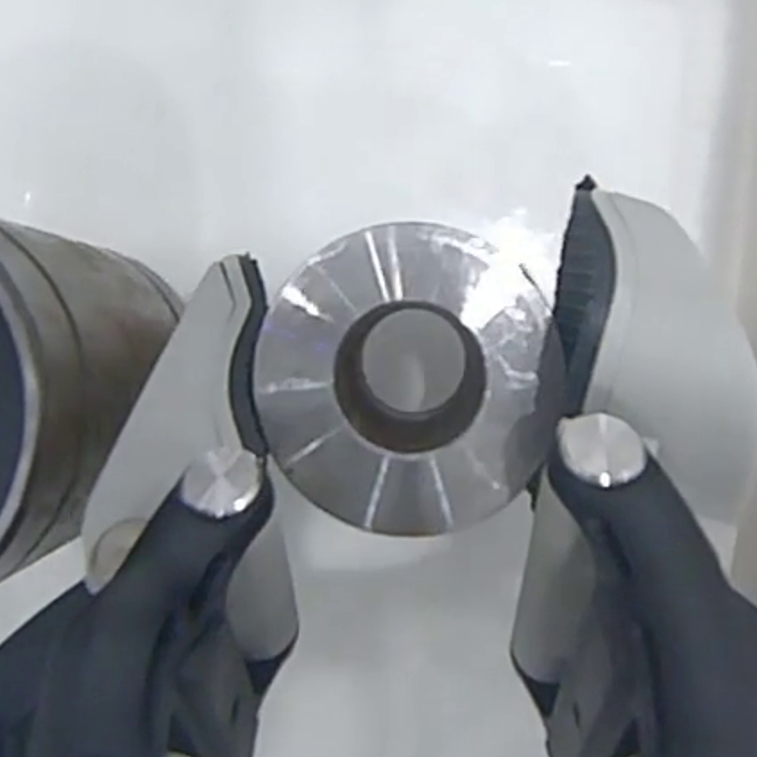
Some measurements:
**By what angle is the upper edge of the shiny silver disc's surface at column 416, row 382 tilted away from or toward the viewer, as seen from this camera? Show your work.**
Normal (right, down, forward): [-0.08, -0.02, -1.00]
Result: Away by 1°

